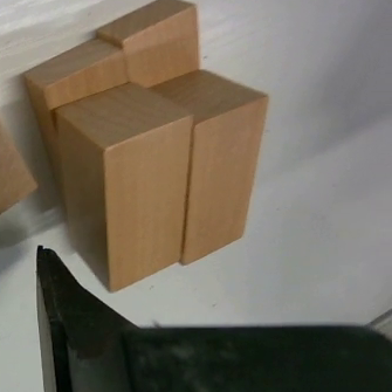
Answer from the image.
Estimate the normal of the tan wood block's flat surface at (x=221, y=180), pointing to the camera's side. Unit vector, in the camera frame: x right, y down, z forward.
x=0.66, y=0.49, z=-0.57
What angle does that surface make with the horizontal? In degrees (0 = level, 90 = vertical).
1°.
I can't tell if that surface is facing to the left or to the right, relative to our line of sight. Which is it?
Right.
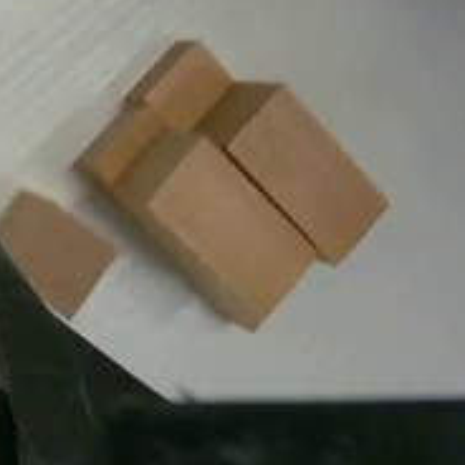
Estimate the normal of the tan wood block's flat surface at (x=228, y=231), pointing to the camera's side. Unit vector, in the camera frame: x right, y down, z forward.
x=0.50, y=0.16, z=-0.85
